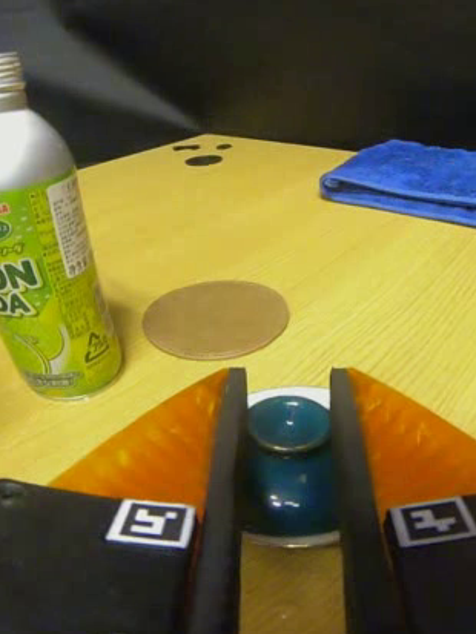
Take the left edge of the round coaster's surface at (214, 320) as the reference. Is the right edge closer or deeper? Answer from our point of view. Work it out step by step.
Normal (right, down, forward): [-0.12, -0.80, -0.59]
Result: Closer.
